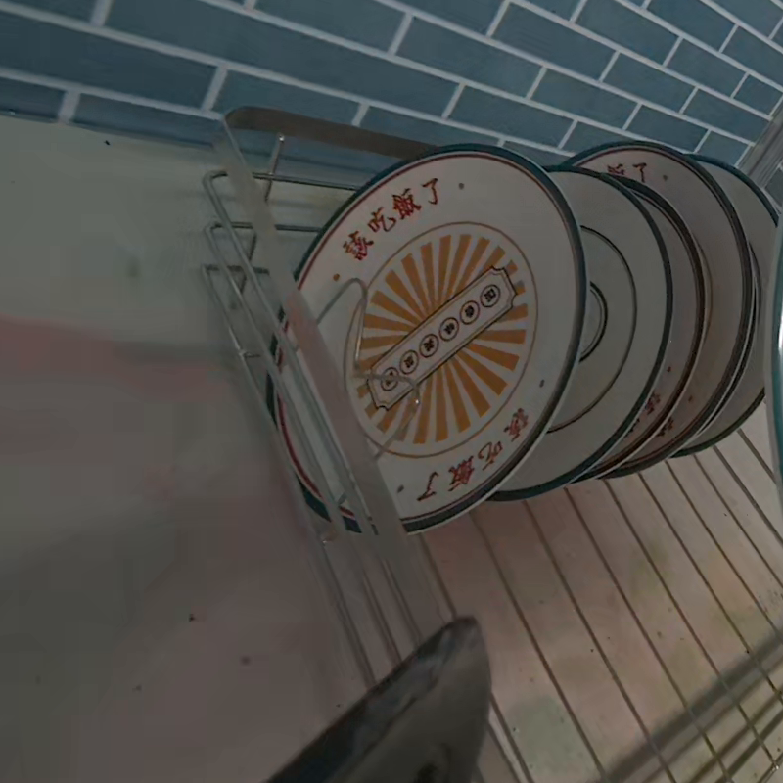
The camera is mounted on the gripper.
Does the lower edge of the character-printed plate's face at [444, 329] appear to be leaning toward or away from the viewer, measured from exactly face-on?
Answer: Toward the viewer
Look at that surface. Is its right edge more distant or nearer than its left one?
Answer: Nearer
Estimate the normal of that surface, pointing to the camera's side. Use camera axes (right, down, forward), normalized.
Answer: [-0.70, -0.15, -0.70]
